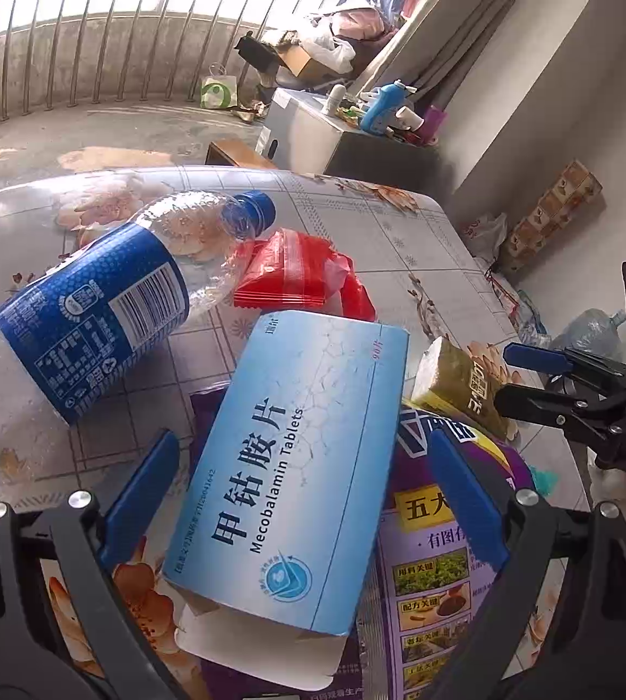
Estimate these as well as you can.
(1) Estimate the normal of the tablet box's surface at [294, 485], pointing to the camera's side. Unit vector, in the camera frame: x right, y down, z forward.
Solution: (-0.01, -0.53, -0.85)
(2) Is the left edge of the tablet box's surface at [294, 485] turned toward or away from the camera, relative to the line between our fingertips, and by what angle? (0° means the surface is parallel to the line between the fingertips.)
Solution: away from the camera by 2 degrees
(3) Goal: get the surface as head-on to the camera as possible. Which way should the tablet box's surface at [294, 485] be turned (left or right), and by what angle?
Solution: turn it right by 3 degrees
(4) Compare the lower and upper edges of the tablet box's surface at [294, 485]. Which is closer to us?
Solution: the lower edge
